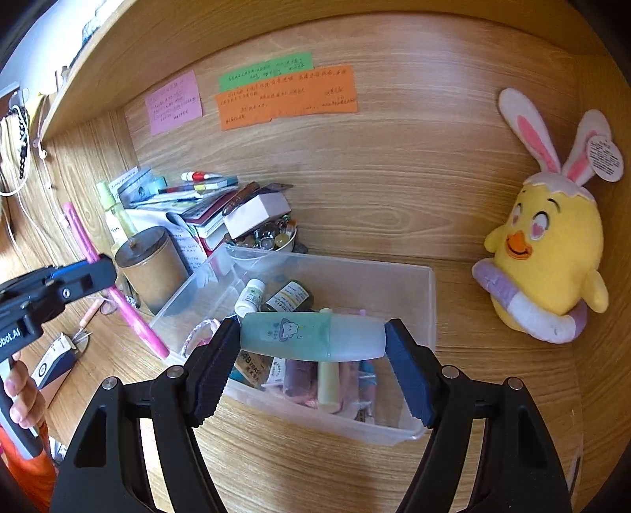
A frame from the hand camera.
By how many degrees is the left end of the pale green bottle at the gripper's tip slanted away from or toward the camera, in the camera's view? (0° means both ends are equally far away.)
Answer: 2 deg away from the camera.
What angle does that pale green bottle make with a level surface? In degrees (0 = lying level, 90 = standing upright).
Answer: 9 deg.
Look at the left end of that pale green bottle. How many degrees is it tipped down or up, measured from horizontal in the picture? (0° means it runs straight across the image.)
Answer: 4 deg up.
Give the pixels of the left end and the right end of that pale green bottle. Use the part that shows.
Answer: <240, 330> and <386, 340>
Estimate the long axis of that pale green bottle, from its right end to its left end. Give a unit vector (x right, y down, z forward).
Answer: x=-1.00, y=-0.06, z=0.04
